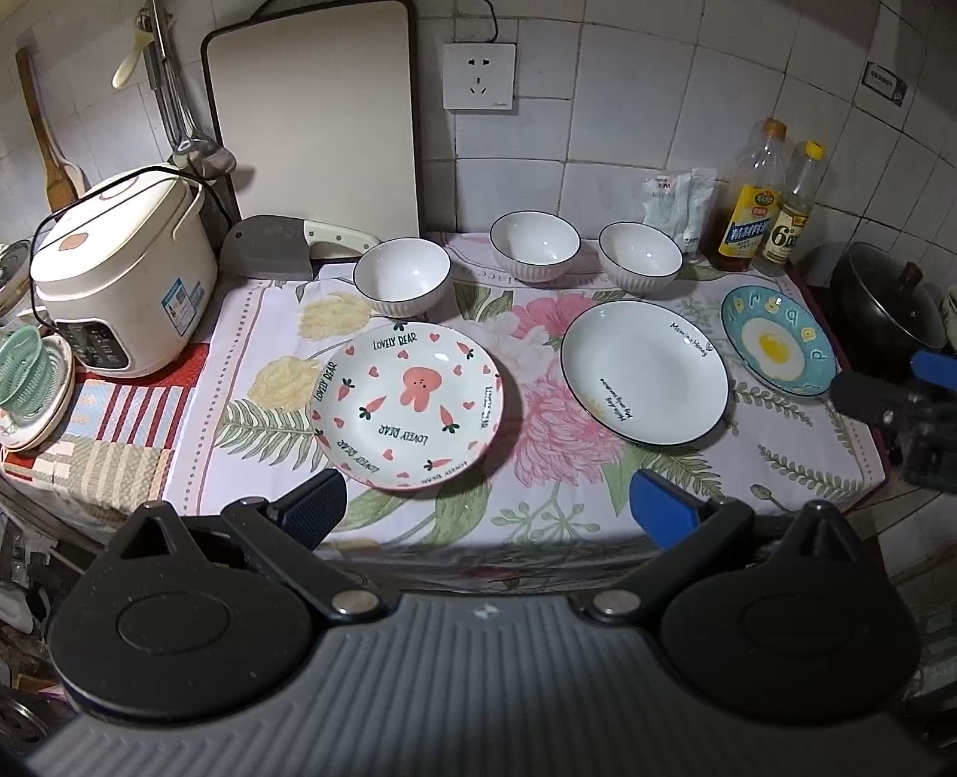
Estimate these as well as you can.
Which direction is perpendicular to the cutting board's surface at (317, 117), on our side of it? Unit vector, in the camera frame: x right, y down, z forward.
[0.01, 0.74, -0.68]
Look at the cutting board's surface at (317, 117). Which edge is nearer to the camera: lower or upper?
Upper
